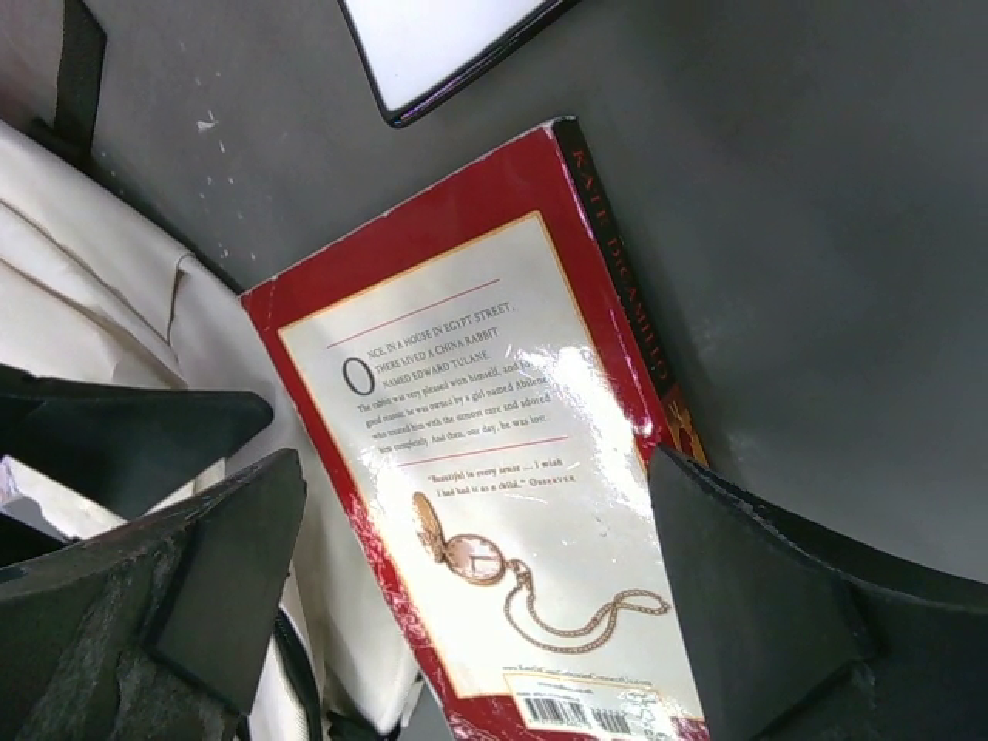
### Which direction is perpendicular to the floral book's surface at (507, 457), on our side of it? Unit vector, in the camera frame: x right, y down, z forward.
x=-0.51, y=0.36, z=-0.78

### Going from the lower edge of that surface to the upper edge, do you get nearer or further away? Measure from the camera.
Nearer

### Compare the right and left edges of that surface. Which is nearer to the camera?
Right

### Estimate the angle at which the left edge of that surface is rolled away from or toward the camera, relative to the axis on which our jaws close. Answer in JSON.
{"direction": "away", "degrees": 31}

